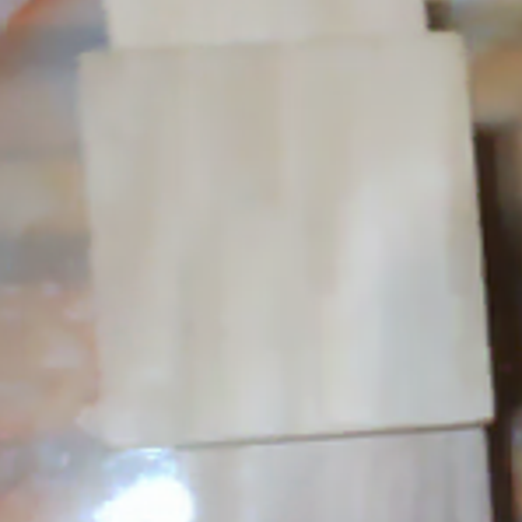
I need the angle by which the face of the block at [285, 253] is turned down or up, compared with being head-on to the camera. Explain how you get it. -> Normal (right, down, forward): (-0.08, -0.12, -0.99)
Result: 7 degrees up
